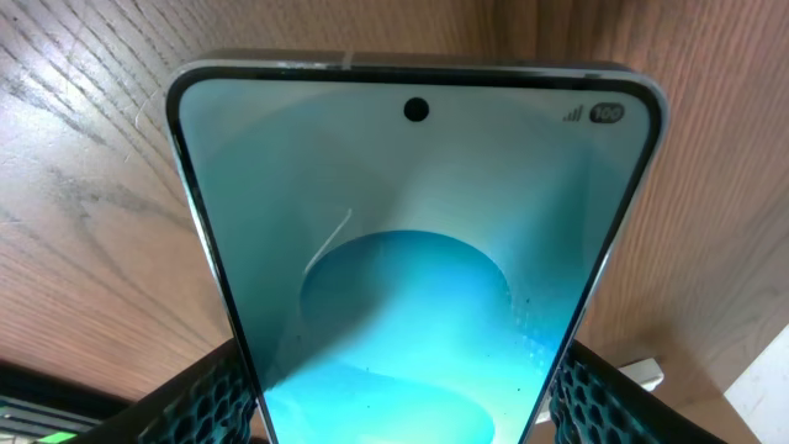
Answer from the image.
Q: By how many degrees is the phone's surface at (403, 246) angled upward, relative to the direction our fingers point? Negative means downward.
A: -7
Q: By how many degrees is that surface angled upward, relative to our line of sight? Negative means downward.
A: -36
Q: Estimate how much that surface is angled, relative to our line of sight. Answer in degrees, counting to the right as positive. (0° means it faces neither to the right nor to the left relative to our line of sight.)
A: 0
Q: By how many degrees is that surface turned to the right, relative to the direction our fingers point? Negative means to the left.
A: -1
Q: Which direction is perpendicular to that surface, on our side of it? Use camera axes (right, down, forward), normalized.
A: [-0.02, 0.54, -0.84]
